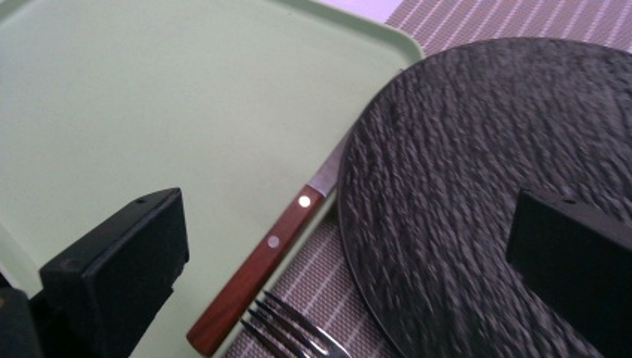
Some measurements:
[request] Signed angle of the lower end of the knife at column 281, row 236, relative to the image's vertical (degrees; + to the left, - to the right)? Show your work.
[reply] Ends: lower column 196, row 350; upper column 354, row 138
Result: 37
